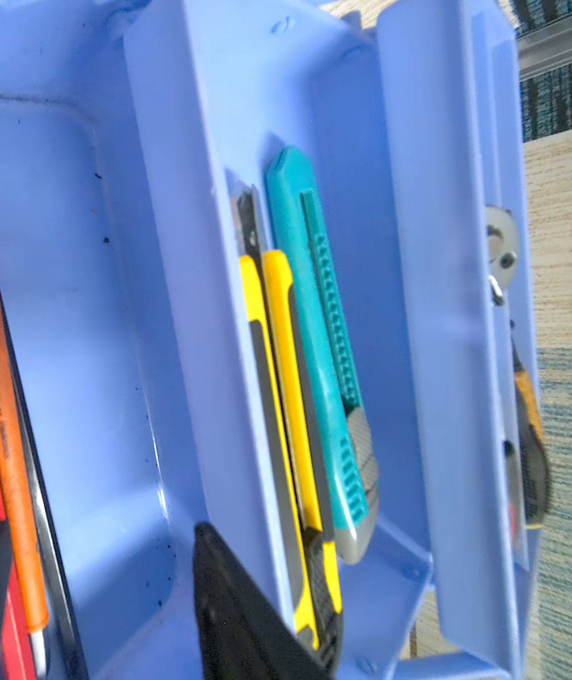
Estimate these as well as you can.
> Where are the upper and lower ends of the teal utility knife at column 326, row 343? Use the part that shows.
column 285, row 148 and column 372, row 565
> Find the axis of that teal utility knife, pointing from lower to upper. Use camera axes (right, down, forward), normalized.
(-0.20, -0.95, -0.25)
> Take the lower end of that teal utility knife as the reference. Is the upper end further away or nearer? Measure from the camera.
Nearer
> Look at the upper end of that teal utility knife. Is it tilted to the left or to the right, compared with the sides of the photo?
To the left
